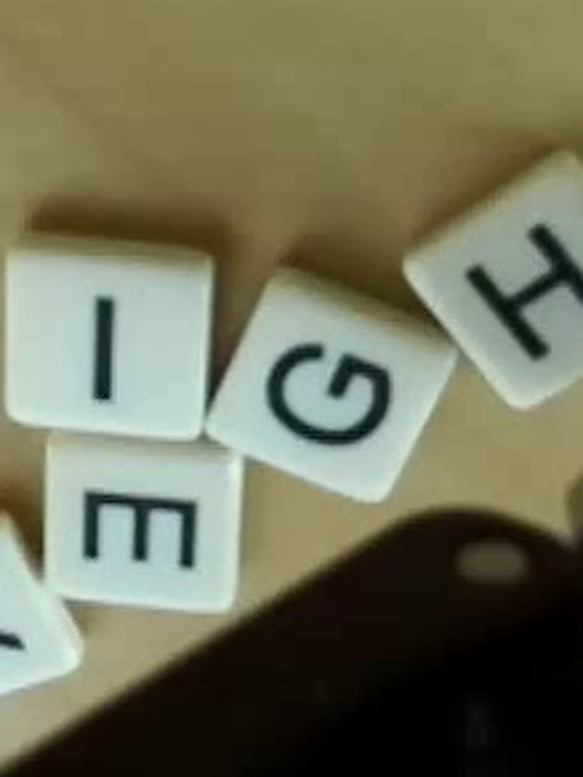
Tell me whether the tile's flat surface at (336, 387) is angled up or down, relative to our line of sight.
down
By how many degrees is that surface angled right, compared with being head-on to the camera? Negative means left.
-3
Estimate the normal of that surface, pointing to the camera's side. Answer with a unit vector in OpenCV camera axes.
[-0.07, 0.50, -0.86]
